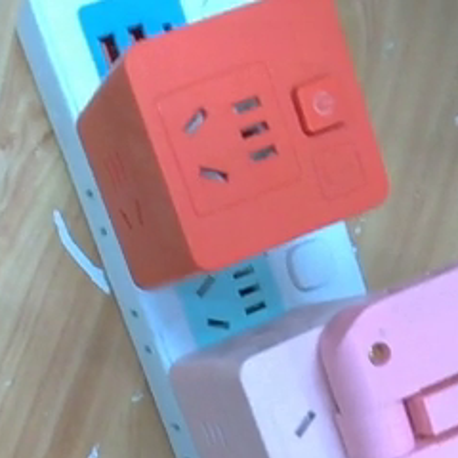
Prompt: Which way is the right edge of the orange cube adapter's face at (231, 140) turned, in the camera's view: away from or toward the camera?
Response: Away

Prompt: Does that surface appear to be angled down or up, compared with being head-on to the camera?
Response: Up

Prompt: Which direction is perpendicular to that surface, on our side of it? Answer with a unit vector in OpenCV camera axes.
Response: [0.36, -0.14, -0.92]

